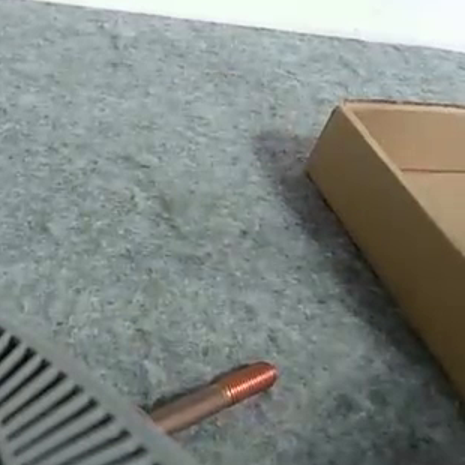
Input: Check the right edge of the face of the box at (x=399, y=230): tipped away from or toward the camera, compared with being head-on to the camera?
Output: Toward
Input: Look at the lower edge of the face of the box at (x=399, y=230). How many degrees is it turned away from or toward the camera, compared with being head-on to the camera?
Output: Away by 2 deg
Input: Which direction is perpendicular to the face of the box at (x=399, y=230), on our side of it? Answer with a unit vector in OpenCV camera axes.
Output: x=-0.87, y=0.02, z=-0.49
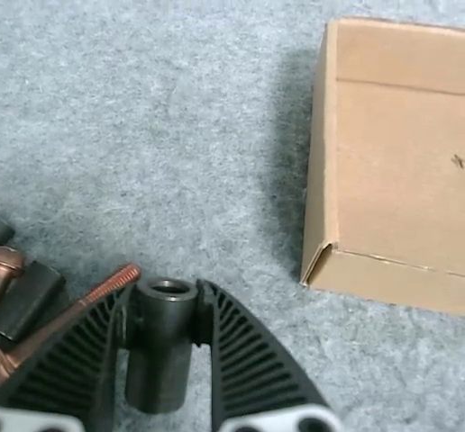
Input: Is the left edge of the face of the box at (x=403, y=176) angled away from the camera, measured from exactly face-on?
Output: No
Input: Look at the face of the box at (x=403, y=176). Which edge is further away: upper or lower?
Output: Upper
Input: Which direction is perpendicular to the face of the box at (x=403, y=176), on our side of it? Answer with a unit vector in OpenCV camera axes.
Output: x=0.08, y=-0.53, z=-0.84
